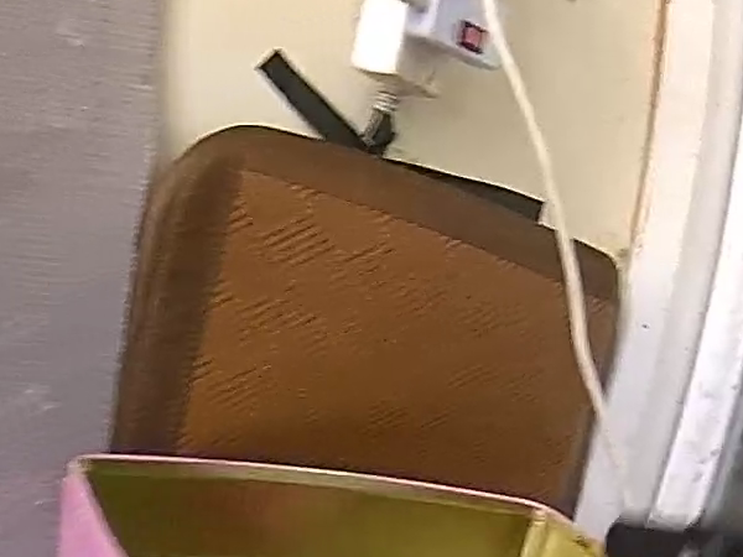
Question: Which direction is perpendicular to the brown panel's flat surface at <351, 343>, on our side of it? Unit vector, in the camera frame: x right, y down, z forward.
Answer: x=0.56, y=0.17, z=-0.81

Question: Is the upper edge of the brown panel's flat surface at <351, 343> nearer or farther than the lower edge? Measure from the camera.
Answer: Nearer.

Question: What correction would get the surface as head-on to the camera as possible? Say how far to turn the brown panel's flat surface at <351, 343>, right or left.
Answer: Turn it left by 34 degrees.

